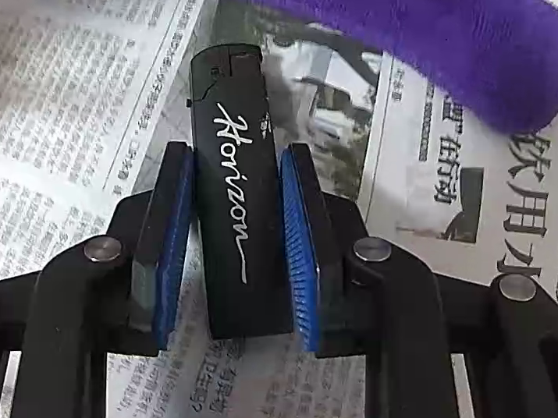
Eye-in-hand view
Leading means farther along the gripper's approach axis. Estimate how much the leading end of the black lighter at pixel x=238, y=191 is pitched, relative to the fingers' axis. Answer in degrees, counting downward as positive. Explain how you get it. Ends: upper x=223, y=45; lower x=253, y=336
Axis, lower to upper (right, down, forward): [-0.13, -0.97, 0.22]
Fingers: [-0.08, -0.58, 0.81]
Result: -41
